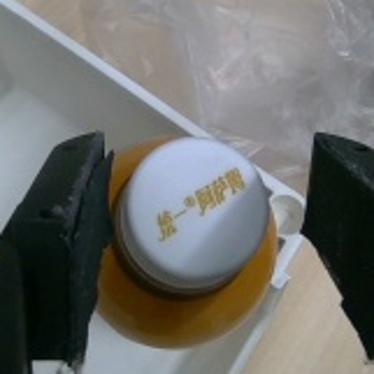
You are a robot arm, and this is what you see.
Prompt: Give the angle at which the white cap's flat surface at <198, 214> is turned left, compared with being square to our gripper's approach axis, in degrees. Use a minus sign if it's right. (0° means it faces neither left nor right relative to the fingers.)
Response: -11

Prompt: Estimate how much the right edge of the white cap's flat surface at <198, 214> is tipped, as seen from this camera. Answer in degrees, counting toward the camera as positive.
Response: -13

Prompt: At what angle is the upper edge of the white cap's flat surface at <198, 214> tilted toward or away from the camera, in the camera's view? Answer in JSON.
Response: {"direction": "away", "degrees": 4}

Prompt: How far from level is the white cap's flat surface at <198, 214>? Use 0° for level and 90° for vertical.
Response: 7 deg

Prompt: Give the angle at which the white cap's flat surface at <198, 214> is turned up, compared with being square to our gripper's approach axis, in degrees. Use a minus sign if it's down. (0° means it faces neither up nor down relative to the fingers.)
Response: 31

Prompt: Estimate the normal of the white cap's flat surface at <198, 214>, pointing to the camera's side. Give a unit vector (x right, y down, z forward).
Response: [0.20, -0.12, -0.97]

